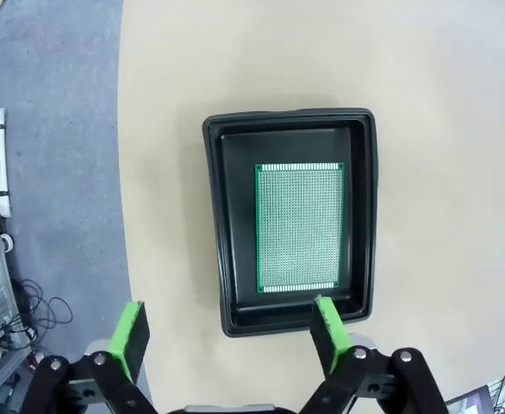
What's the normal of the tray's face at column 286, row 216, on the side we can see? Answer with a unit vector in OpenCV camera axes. x=0.07, y=0.21, z=-0.98
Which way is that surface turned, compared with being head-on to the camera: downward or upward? down
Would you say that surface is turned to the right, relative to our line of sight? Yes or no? yes
